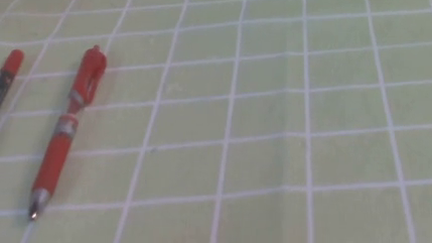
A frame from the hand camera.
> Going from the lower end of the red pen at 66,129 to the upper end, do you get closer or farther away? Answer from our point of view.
farther away
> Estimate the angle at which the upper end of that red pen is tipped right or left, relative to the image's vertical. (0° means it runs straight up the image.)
22 degrees right
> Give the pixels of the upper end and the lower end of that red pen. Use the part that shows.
100,46 and 29,219
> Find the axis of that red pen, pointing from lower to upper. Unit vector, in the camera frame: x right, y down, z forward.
x=0.07, y=-0.69, z=0.72
